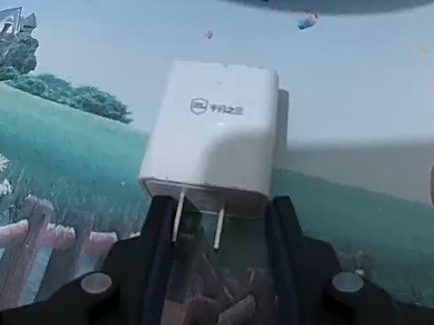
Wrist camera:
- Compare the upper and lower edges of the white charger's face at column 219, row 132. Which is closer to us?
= lower
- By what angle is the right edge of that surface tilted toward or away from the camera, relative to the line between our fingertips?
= toward by 3 deg
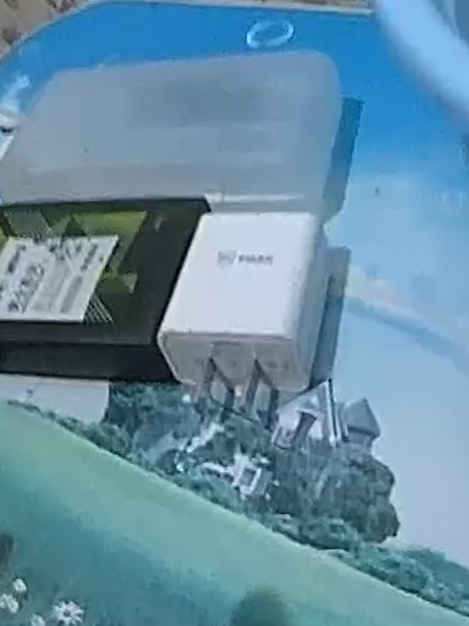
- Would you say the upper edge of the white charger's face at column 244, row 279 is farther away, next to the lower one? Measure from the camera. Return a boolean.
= true
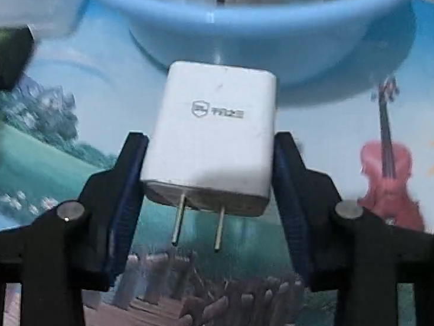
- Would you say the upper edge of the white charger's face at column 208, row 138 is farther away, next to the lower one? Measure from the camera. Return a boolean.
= true
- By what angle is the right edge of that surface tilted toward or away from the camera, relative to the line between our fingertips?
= 0 deg
